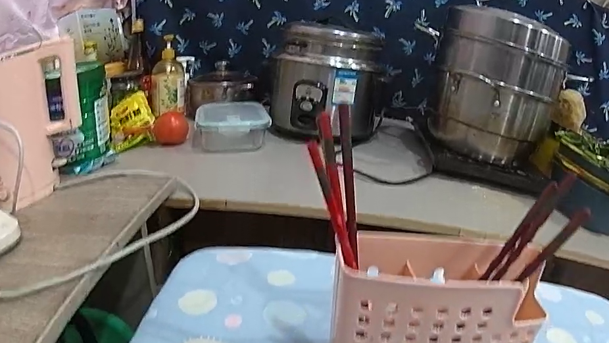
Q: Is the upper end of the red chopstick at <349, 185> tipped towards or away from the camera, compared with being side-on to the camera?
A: Towards
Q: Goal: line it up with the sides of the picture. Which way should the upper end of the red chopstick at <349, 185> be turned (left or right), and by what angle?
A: Turn it 4 degrees right
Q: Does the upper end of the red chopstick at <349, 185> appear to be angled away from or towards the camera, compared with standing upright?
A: Away
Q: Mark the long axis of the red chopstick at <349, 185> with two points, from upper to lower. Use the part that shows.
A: <343, 103> and <354, 267>
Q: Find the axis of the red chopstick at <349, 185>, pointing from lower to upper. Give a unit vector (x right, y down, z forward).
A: [-0.09, -0.99, -0.13]
